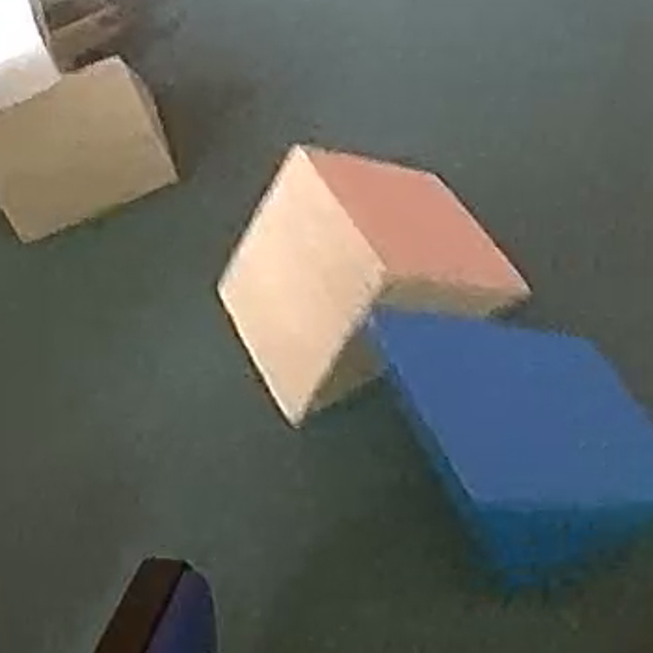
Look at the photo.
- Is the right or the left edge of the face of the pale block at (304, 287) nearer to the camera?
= Right.
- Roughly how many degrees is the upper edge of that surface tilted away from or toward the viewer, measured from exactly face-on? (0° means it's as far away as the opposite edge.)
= 4° away.
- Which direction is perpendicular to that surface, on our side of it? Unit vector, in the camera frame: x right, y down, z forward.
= x=-0.75, y=-0.02, z=-0.66
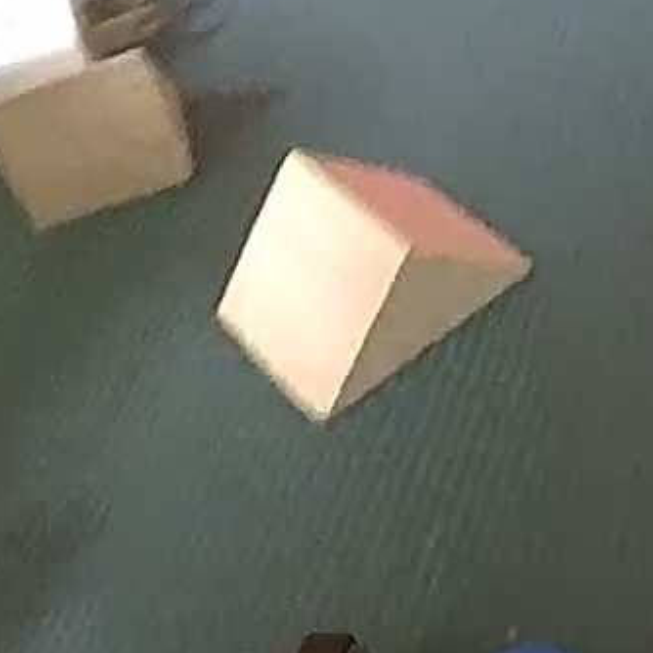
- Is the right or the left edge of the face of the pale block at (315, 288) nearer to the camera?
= Right.
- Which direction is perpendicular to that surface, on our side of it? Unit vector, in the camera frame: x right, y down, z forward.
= x=-0.73, y=-0.04, z=-0.68
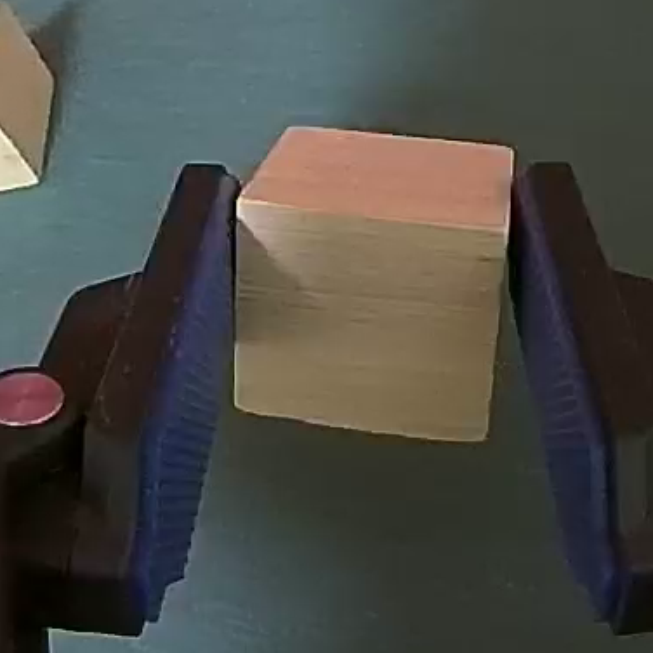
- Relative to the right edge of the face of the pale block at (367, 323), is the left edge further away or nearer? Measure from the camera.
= Further away.
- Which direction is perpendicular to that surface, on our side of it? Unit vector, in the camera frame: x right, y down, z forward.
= x=-0.27, y=0.49, z=-0.83
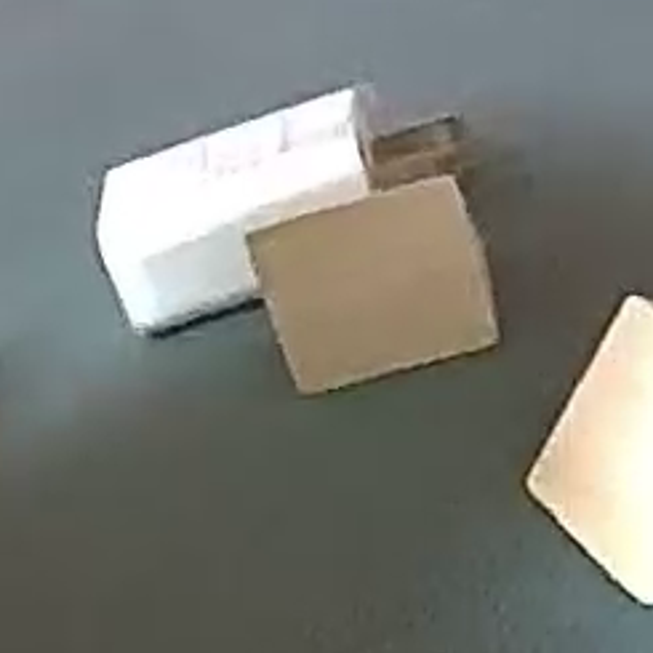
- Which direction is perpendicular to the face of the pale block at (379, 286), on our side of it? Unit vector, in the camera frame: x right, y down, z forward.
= x=-0.04, y=0.46, z=-0.89
